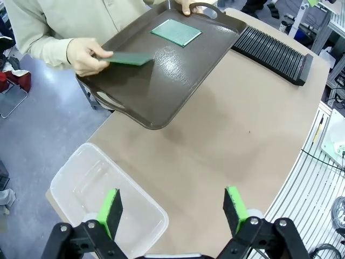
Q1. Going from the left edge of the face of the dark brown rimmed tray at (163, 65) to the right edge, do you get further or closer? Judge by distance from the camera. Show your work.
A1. Normal (right, down, forward): [-0.10, -0.42, -0.90]
Result: closer

